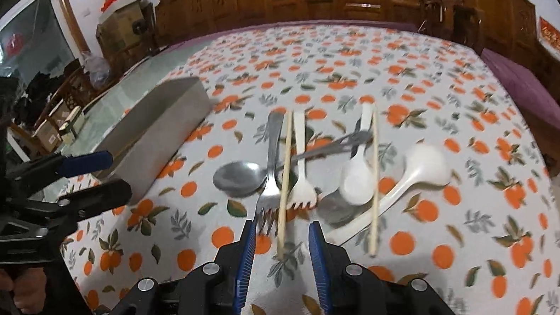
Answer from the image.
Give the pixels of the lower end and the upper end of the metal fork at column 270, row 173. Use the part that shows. column 266, row 234 and column 276, row 111
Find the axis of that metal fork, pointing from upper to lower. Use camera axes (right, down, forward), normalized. [-0.04, 0.73, -0.68]
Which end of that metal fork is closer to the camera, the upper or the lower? Lower
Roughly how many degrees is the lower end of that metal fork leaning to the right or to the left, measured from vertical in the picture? Left by 5°
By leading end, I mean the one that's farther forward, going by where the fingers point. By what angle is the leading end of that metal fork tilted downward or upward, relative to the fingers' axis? Up by 37°
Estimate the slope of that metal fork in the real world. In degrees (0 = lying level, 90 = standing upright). 0°
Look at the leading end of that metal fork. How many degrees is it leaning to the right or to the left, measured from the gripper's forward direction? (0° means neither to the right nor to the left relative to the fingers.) Right by 2°
